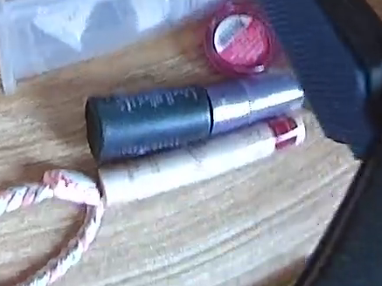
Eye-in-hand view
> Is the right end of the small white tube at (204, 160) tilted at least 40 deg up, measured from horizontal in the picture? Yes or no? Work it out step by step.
Ends: right (304, 124); left (100, 187)
Result: no
